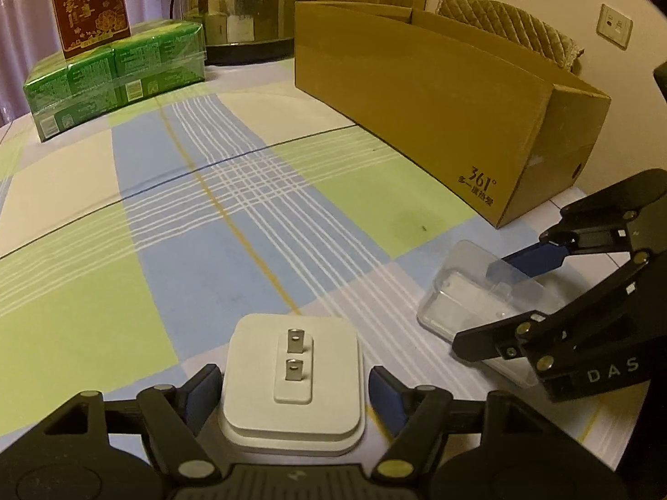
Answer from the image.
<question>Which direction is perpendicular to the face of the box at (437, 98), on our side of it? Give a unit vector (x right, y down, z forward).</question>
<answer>x=-0.83, y=0.37, z=-0.41</answer>
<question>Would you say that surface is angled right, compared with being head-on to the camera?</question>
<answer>no</answer>
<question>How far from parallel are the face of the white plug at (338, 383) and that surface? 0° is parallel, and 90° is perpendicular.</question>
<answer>87°</answer>
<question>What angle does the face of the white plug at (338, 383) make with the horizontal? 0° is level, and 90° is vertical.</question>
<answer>2°</answer>
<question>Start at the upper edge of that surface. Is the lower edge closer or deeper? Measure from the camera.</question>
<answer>closer</answer>
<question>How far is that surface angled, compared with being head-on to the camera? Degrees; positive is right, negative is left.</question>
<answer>7</answer>
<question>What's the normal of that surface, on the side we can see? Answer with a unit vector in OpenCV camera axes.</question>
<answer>x=0.10, y=-0.71, z=-0.70</answer>
